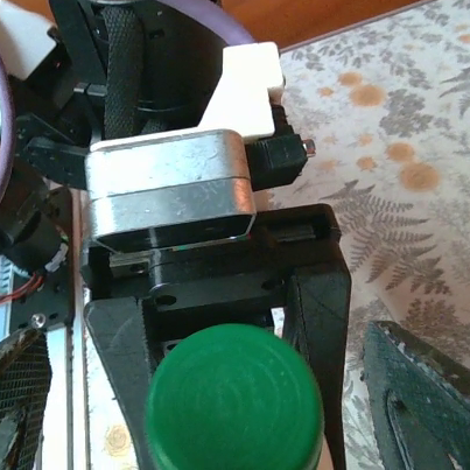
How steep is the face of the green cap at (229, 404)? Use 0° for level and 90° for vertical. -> 8°
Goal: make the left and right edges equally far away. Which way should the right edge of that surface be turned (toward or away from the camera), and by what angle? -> Turn it 3° away from the camera
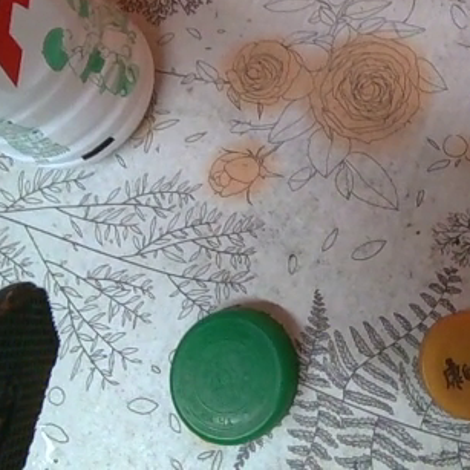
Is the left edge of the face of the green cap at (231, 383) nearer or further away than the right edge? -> Further away
